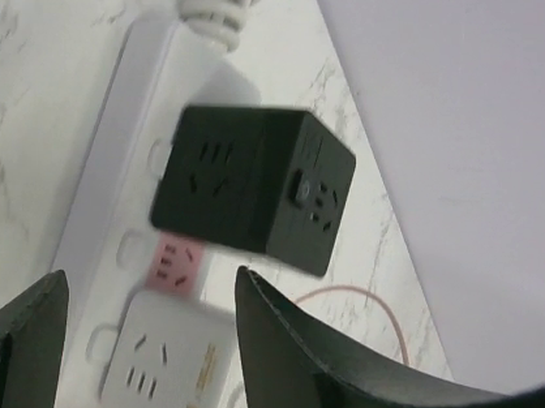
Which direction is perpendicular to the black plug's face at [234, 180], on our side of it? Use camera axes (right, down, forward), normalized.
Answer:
(-0.39, -0.26, -0.88)
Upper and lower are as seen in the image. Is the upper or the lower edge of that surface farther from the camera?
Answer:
Upper
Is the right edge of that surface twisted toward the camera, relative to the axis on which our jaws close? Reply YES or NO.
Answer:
YES
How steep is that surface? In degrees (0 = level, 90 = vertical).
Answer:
85 degrees
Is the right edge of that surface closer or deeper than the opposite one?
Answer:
Closer
